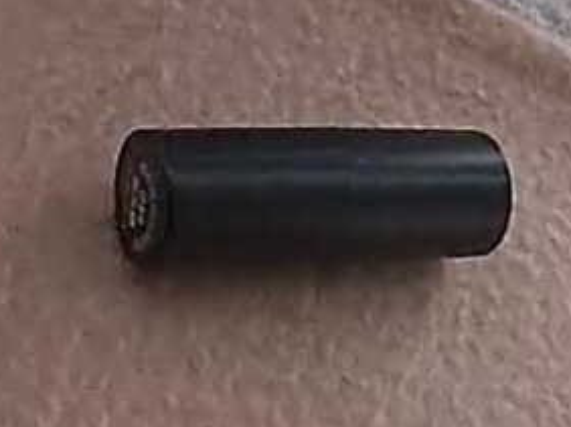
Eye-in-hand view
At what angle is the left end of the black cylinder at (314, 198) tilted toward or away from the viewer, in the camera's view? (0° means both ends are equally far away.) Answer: 31 degrees toward.
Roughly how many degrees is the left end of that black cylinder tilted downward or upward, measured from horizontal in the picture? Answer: 0 degrees.
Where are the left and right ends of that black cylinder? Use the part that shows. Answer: (115, 197) and (511, 200)
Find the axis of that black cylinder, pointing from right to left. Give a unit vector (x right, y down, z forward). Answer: (-0.87, 0.01, -0.49)
